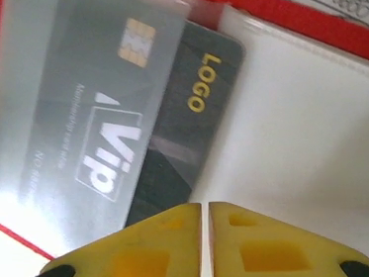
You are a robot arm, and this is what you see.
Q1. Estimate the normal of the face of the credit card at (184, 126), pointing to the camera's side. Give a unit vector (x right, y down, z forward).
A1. (-0.46, 0.29, -0.84)

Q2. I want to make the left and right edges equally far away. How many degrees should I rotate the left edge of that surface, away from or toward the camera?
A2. turn it 28 degrees toward the camera

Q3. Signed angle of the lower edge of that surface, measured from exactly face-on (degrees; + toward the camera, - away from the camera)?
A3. -17

